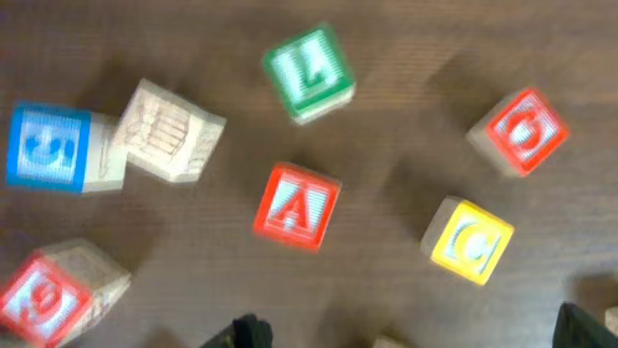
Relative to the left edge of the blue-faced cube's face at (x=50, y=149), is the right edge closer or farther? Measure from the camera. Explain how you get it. Normal (right, down, forward): x=-0.10, y=0.01, z=-0.99
Result: closer
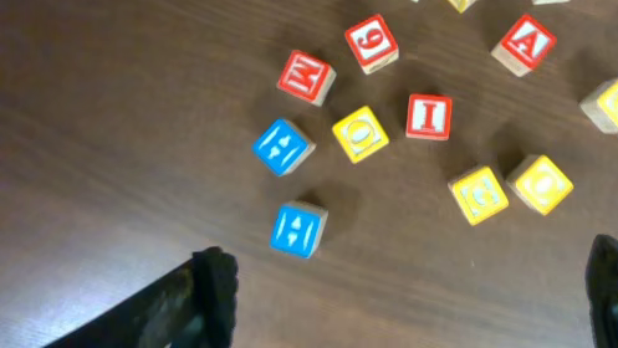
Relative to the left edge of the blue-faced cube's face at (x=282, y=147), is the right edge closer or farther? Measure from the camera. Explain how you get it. Normal (right, down, forward): x=-0.22, y=0.06, z=-0.97
Result: closer
